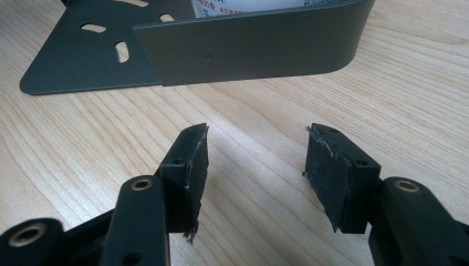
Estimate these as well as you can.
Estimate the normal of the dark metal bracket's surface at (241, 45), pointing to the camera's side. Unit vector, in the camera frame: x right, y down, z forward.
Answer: [0.02, 0.86, -0.51]
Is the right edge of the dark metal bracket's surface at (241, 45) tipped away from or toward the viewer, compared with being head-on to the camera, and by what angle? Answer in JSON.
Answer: {"direction": "away", "degrees": 3}
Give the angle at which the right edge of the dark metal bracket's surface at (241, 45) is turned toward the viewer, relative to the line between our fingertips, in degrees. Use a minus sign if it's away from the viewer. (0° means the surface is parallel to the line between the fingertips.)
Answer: -1
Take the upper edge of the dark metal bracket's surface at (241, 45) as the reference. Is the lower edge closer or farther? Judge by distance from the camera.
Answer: farther
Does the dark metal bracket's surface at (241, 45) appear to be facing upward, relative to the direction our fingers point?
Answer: no
